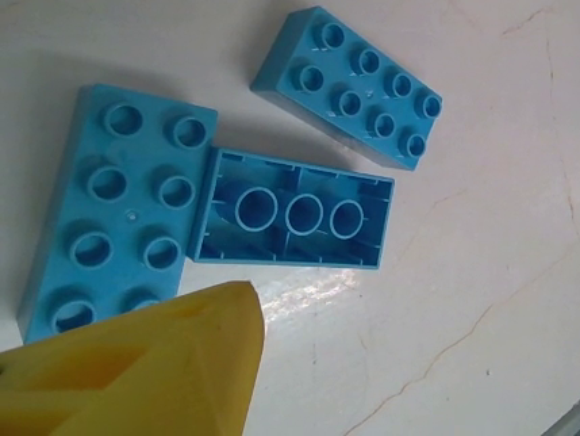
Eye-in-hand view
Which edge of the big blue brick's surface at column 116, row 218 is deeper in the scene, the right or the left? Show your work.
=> Normal (right, down, forward): x=0.42, y=0.16, z=-0.89
Result: right
